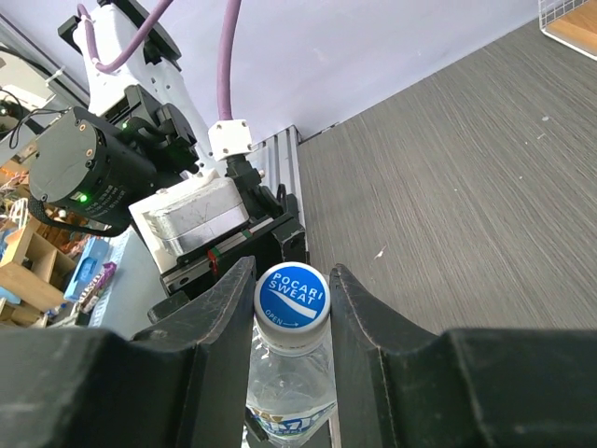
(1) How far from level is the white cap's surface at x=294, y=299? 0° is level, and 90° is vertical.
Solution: 36°
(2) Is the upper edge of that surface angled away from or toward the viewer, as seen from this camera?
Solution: away
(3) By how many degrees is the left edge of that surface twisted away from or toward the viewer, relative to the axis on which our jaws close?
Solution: 3° toward
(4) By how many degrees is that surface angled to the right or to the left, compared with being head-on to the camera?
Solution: 2° right
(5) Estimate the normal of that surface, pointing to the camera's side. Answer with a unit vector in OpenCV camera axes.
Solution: [0.05, -0.46, -0.89]
